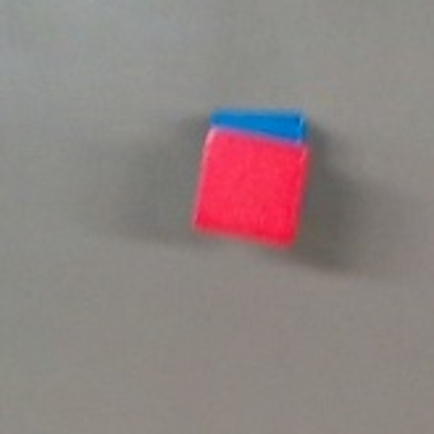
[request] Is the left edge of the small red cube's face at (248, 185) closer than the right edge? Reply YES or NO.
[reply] NO
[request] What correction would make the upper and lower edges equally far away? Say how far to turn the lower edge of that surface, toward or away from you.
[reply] Turn it 4° toward me.
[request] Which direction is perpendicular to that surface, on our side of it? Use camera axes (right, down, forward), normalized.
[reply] x=-0.19, y=0.10, z=-0.98
